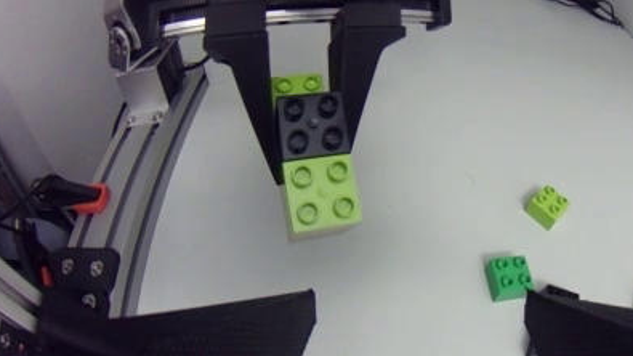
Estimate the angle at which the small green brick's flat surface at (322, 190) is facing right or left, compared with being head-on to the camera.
Right by 7°
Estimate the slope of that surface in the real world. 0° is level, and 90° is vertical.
31°
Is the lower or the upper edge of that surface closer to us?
The lower edge
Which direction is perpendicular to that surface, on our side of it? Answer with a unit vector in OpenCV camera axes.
x=0.10, y=-0.20, z=-0.97
